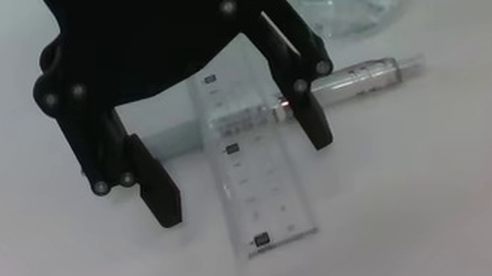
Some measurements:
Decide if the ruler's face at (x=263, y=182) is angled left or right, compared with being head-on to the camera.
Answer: left
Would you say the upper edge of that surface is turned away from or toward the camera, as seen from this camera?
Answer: away
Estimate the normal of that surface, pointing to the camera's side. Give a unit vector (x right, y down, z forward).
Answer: [-0.26, -0.63, -0.74]
